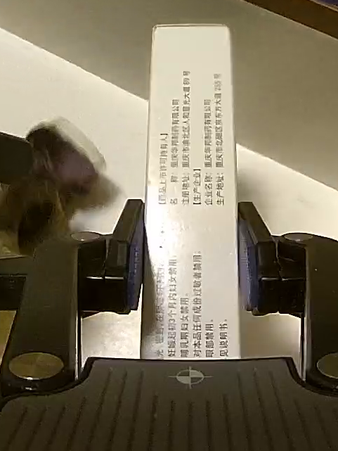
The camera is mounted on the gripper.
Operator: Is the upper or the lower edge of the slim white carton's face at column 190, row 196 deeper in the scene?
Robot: the upper edge
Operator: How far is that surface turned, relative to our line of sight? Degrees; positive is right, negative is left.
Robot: -2
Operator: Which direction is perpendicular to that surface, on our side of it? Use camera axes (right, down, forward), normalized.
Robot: [-0.06, -0.25, -0.97]
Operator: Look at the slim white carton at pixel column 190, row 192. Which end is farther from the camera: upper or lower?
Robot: the upper end
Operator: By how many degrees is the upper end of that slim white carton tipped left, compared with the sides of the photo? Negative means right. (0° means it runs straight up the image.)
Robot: 2
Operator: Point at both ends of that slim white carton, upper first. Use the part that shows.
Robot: column 185, row 24 and column 195, row 359
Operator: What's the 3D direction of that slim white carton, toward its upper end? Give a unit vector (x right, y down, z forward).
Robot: [-0.01, -0.97, 0.25]
